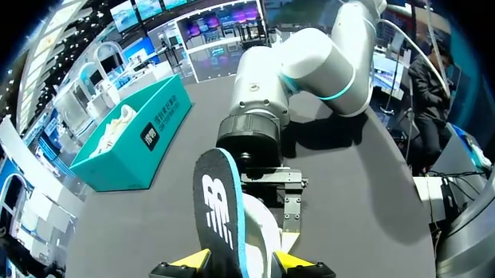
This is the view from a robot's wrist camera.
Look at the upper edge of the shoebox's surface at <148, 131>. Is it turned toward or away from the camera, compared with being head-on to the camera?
Away.
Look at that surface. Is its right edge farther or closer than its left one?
Farther.
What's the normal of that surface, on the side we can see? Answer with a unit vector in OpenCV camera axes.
(0.98, -0.08, -0.19)
